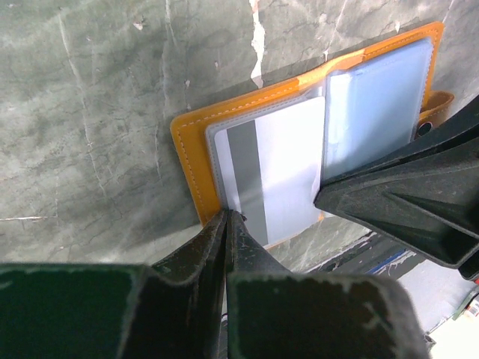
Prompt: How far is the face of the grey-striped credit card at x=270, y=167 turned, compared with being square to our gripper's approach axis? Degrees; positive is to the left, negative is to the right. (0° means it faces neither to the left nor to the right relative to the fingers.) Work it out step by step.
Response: Normal (right, down, forward): x=0.42, y=0.51, z=-0.75
Fingers: x=0.01, y=-0.76, z=0.65
Result: -27

